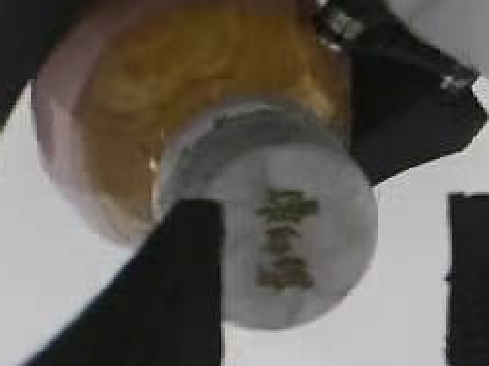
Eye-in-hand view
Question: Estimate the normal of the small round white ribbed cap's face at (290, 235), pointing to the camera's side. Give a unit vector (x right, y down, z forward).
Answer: x=0.23, y=0.36, z=-0.90

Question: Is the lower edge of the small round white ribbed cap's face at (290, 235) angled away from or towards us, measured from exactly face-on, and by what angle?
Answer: 25 degrees away from us

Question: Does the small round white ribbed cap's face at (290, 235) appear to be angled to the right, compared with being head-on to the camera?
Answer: yes

